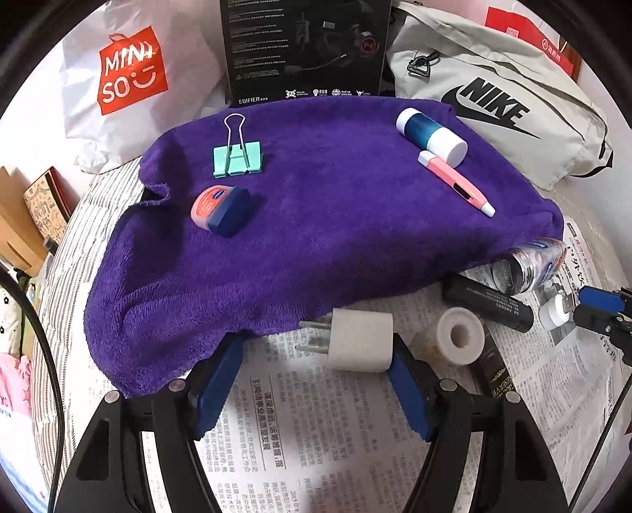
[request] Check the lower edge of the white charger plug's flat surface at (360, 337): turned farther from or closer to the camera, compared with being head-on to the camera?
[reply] closer to the camera
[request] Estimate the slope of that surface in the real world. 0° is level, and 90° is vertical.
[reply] 5 deg
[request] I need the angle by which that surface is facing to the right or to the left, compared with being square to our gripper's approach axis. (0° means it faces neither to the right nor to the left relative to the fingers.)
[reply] 6 deg to the left
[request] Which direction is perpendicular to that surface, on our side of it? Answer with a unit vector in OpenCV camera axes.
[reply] x=-0.05, y=-0.52, z=-0.85
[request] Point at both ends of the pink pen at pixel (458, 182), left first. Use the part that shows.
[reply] (419, 152) and (493, 215)
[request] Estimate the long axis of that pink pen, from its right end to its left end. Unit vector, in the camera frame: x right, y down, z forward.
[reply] x=-0.56, y=-0.70, z=0.44
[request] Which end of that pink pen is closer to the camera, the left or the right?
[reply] the right end
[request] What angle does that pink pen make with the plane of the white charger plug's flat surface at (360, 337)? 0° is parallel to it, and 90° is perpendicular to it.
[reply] 1 deg
